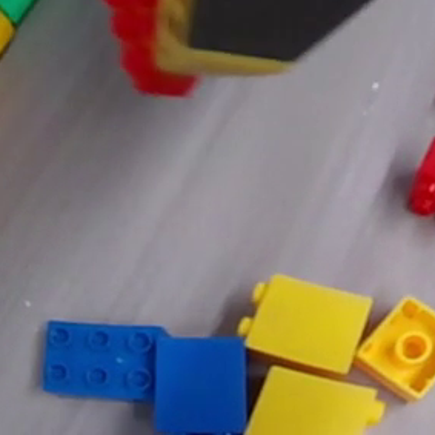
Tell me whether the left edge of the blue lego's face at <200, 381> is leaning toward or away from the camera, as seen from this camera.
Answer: away from the camera
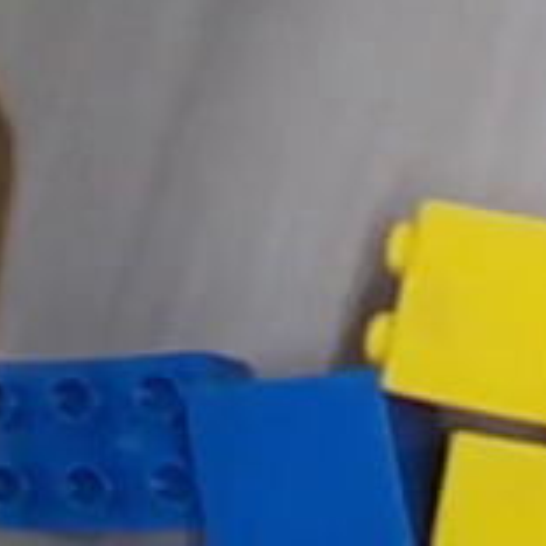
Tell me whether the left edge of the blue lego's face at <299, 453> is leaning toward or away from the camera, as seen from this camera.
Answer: away from the camera
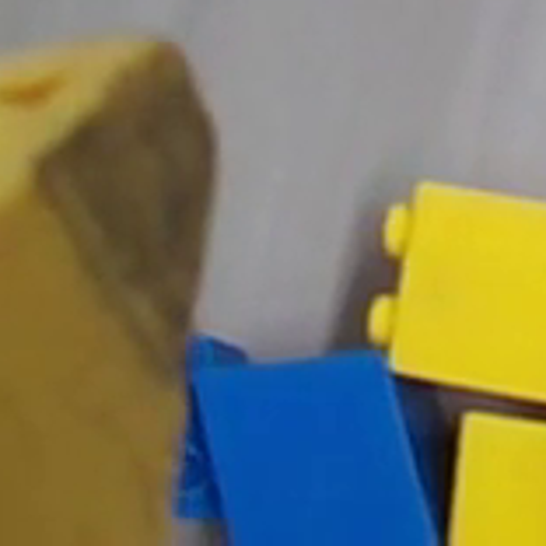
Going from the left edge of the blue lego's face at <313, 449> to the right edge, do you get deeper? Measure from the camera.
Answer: no
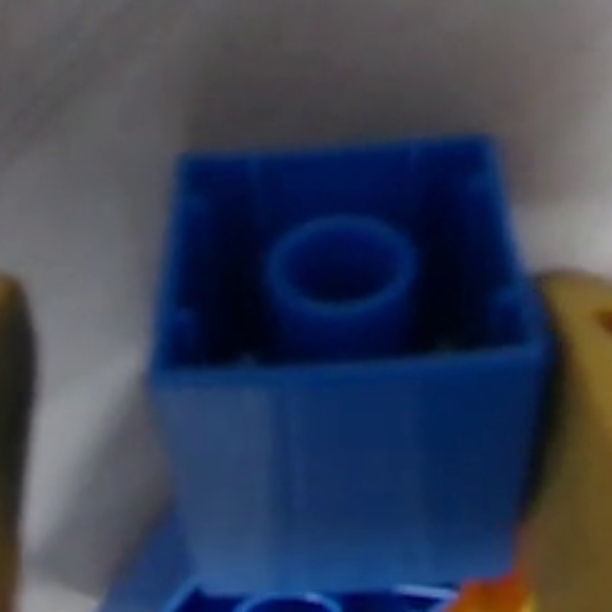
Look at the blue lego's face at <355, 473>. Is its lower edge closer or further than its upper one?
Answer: further
